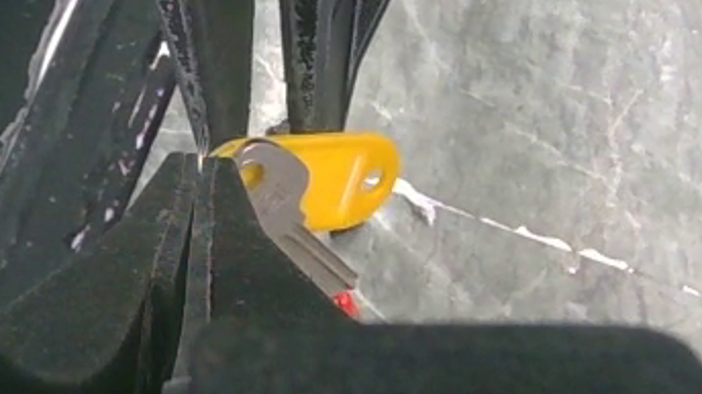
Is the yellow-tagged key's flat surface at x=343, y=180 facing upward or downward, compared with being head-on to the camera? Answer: downward
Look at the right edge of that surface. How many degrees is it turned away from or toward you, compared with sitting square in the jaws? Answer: 36° away from me
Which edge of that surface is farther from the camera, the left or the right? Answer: the right edge
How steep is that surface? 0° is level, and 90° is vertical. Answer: 62°
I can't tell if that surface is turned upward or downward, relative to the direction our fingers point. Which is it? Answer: upward
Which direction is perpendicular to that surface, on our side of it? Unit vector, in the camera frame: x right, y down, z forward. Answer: (0.67, 0.43, -0.61)
